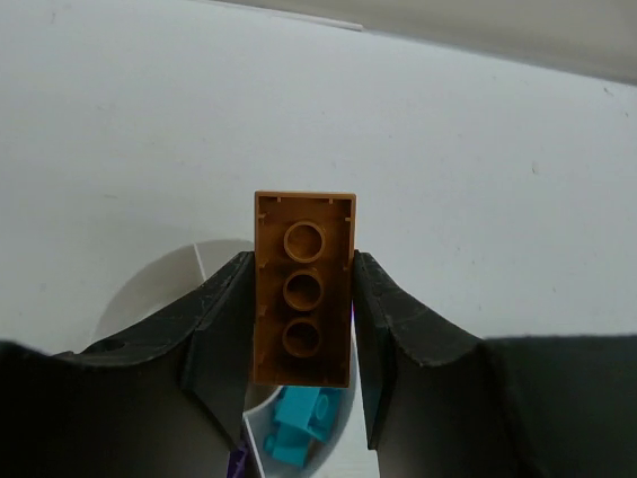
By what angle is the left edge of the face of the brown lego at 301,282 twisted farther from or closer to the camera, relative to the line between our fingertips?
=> farther from the camera by 2 deg
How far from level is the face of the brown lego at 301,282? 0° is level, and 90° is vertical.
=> 34 deg
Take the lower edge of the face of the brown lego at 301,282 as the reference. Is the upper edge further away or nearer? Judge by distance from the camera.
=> nearer
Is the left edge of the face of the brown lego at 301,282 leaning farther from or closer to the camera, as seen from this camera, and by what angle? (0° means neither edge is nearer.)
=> farther from the camera by 5 deg
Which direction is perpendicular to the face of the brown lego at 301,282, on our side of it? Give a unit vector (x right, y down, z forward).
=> [-0.05, 0.07, -1.00]
